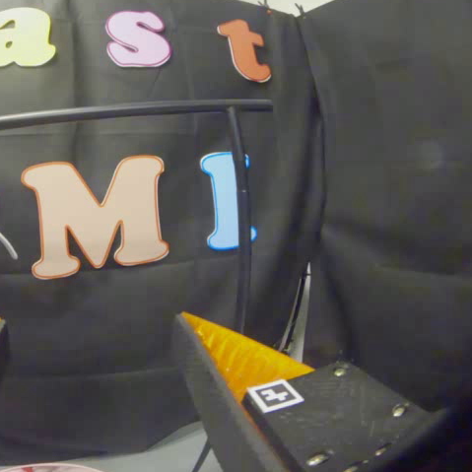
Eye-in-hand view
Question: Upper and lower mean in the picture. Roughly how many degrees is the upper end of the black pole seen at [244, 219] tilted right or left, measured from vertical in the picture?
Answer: Left by 2 degrees.

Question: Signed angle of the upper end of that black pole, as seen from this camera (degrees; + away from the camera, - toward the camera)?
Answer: -10

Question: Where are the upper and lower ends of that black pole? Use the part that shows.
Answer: [231, 105] and [239, 333]

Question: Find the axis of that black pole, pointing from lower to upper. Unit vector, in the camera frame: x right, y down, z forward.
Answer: (-0.03, -0.98, -0.21)

